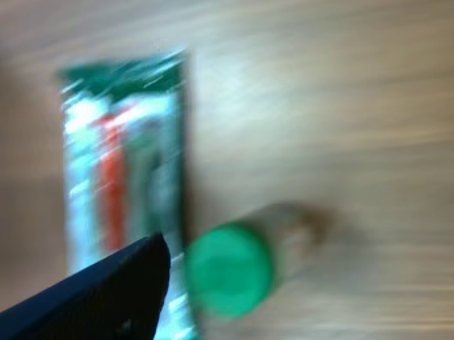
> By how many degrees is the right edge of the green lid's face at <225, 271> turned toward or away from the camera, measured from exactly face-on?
35° toward the camera
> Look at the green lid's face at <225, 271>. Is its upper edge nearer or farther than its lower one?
nearer
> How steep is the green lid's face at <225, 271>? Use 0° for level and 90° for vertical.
1°
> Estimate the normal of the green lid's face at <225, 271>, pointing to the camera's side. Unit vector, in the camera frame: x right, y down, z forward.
(-0.55, 0.12, -0.83)
